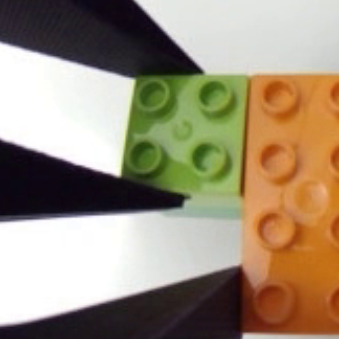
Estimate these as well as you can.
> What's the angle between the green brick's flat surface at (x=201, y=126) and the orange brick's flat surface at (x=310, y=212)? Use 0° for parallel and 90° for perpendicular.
0°
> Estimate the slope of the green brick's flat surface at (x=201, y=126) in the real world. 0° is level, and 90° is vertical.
2°
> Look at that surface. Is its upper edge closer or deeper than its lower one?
deeper
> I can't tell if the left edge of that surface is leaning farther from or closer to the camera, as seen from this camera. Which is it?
farther
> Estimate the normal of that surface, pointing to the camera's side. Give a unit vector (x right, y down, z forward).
[-0.31, -0.25, -0.92]
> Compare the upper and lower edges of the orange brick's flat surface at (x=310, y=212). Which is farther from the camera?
upper
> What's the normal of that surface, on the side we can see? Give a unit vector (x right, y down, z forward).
[-0.31, -0.25, -0.92]
